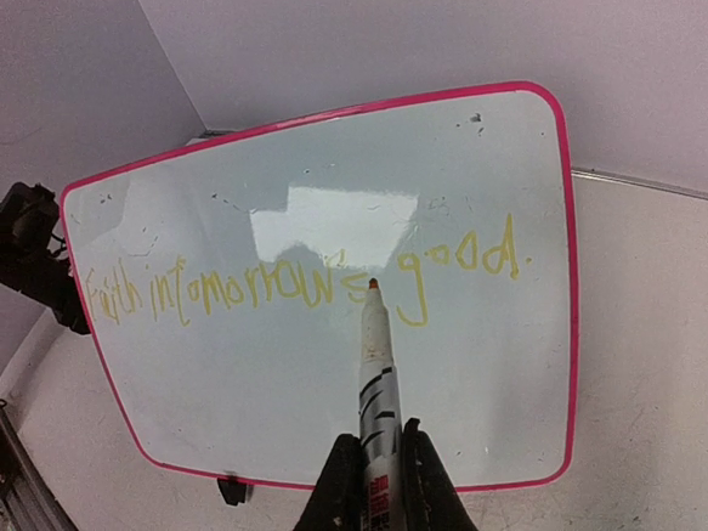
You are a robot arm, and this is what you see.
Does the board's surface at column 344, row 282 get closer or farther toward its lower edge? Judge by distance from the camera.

Farther

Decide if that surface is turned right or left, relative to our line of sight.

Left

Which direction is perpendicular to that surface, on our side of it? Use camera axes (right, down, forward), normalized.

(-0.21, 0.34, -0.92)

